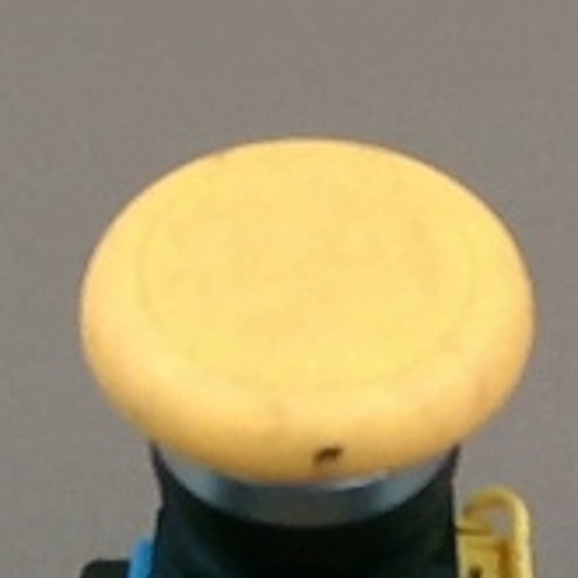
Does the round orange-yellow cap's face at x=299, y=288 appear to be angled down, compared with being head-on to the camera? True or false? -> False.
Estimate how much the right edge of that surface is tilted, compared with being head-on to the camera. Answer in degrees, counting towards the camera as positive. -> 2
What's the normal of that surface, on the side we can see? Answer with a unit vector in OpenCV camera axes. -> [-0.03, -0.67, -0.74]
